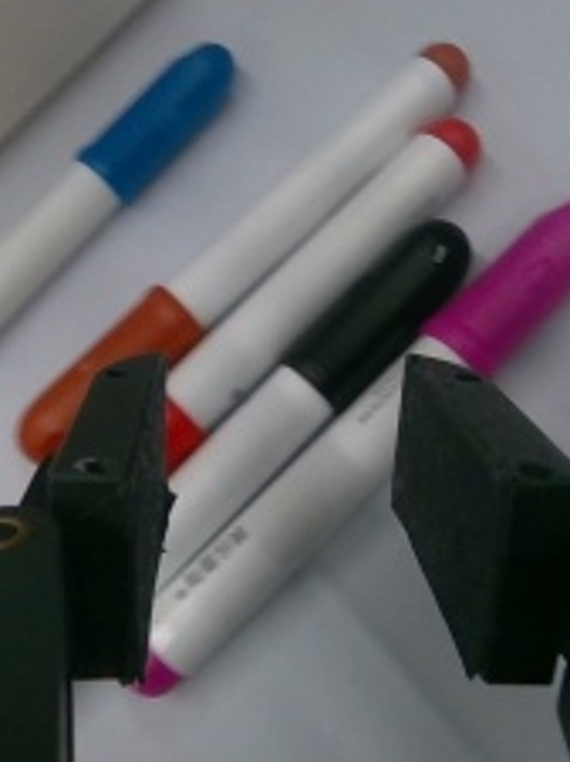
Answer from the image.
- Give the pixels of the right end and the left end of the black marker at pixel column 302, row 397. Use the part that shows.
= column 464, row 234 and column 144, row 554
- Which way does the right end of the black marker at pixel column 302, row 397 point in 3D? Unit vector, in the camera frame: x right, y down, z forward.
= x=0.70, y=-0.70, z=0.13
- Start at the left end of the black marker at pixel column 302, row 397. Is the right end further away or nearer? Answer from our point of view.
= further away
